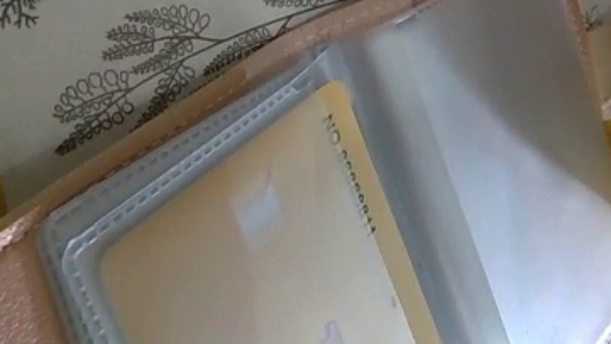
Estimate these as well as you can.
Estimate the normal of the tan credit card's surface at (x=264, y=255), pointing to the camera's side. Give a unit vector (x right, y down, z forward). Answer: [0.46, 0.12, -0.88]
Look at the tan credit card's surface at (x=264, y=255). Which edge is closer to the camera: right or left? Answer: the left edge
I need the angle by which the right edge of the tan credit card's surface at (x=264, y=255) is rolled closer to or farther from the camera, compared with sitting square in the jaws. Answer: 29 degrees farther from the camera
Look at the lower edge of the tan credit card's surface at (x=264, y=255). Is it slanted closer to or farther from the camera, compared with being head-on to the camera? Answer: farther from the camera
